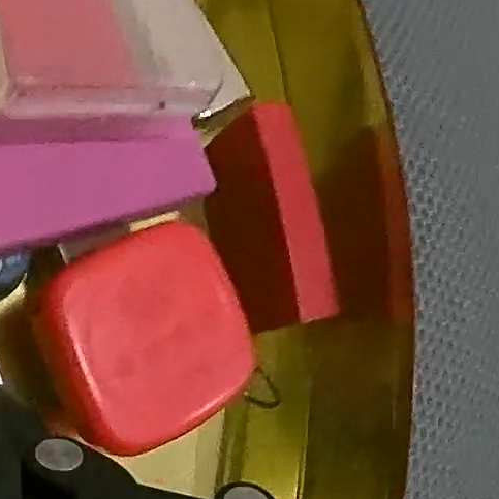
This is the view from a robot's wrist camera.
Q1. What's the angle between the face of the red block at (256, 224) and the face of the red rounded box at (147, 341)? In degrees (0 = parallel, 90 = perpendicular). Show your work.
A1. Normal (right, down, forward): x=-0.64, y=0.08, z=-0.76
Other normal: x=0.52, y=-0.29, z=-0.81
Result: 75 deg.

